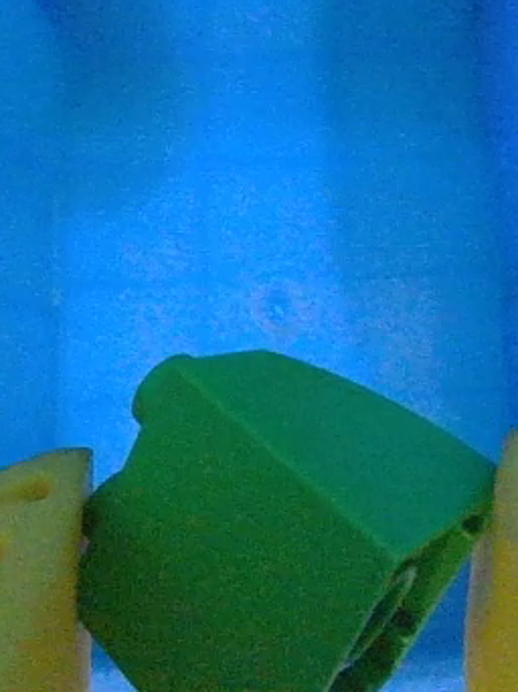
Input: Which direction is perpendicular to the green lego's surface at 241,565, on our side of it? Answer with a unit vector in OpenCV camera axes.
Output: x=-0.42, y=-0.04, z=-0.91
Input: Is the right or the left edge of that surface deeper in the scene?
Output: the left edge
